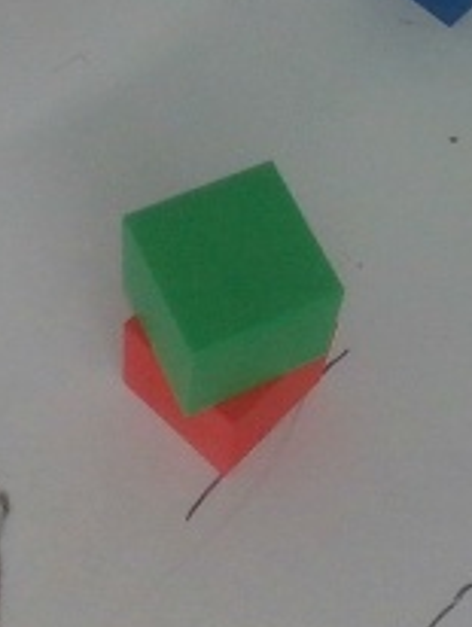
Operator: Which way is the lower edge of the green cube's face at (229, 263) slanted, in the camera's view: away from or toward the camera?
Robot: toward
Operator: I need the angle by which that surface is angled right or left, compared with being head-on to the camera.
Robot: right by 4°
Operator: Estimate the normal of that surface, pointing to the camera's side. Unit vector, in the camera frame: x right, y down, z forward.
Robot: x=0.07, y=-0.36, z=-0.93
